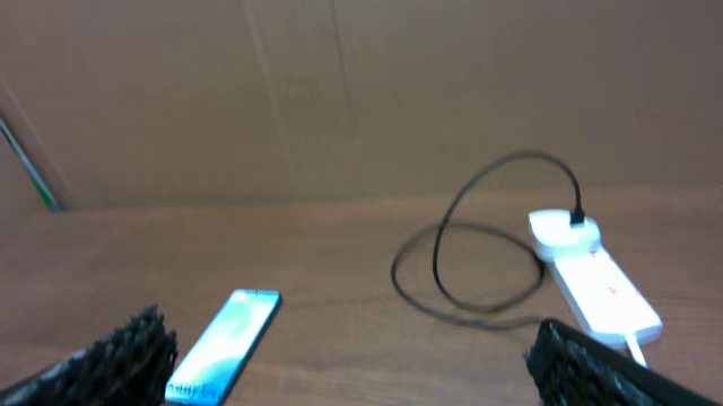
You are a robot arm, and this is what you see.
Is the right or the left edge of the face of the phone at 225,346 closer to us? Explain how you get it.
Normal (right, down, forward): [-0.17, -0.87, -0.47]
Result: The right edge.
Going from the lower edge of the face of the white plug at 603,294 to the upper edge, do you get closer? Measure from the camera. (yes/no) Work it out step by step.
Normal (right, down, forward): [-0.21, -0.85, -0.49]
Result: No.
